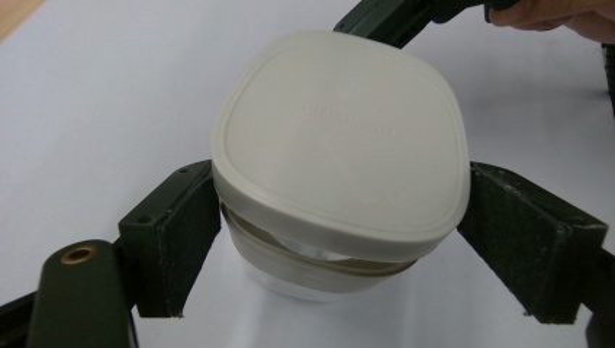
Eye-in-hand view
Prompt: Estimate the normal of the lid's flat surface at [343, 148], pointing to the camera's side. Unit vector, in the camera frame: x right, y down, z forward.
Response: x=0.11, y=-0.47, z=-0.88

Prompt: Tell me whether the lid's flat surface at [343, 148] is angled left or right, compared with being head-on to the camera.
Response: right

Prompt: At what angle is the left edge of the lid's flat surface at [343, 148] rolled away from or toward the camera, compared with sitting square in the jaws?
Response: 6 deg toward

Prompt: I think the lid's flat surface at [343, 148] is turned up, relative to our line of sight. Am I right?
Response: yes

